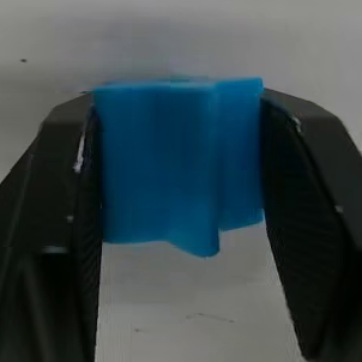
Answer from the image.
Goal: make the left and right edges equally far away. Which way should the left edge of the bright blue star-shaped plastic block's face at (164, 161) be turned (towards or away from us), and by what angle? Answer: turn it towards us by 8 deg
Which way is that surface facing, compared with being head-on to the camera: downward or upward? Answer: down
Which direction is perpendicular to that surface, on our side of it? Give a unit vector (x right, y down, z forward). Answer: x=-0.11, y=0.27, z=-0.96
